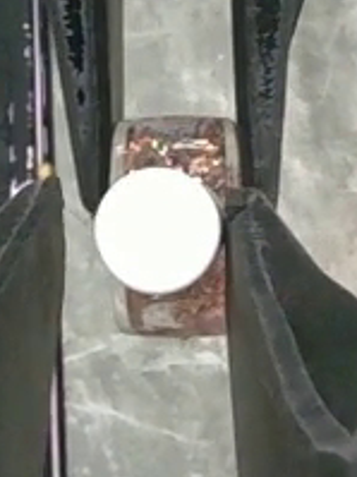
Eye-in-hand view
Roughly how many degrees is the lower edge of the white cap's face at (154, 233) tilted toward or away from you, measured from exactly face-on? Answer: 4° toward
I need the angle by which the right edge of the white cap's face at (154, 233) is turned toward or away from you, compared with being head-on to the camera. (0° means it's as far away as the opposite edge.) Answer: 7° toward
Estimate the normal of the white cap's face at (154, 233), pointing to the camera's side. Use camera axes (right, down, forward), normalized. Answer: [-0.10, -0.07, -0.99]
